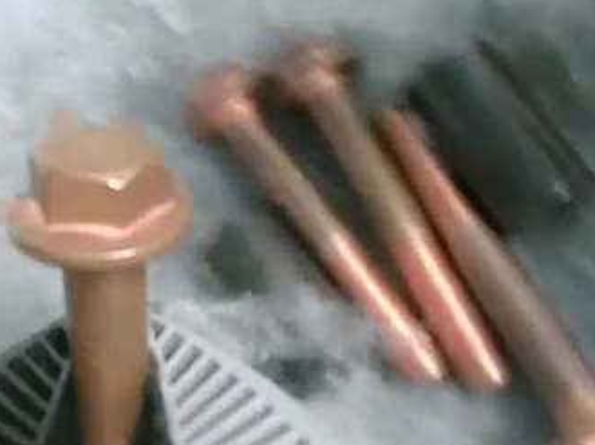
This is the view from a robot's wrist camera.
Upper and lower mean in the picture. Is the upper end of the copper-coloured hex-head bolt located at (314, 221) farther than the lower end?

yes

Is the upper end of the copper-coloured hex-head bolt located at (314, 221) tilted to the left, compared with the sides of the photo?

yes

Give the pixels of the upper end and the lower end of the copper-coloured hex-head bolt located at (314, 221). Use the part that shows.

(199, 76) and (440, 378)

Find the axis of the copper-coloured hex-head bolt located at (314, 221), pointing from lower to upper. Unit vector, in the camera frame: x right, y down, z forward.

x=-0.59, y=-0.76, z=0.27

